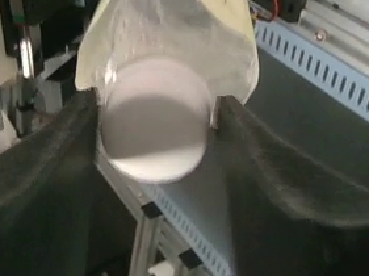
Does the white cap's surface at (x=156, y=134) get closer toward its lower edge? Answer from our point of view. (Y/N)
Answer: N
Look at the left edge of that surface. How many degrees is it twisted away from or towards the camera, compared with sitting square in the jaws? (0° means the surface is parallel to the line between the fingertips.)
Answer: away from the camera by 4 degrees
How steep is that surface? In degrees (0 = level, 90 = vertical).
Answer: 51 degrees
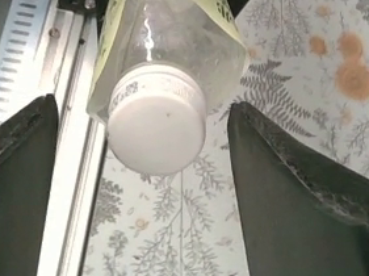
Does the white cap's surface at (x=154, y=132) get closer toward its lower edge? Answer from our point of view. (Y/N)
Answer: N
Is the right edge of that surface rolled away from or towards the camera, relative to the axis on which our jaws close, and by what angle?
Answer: away from the camera by 3 degrees
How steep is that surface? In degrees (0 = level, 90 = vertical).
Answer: 45 degrees
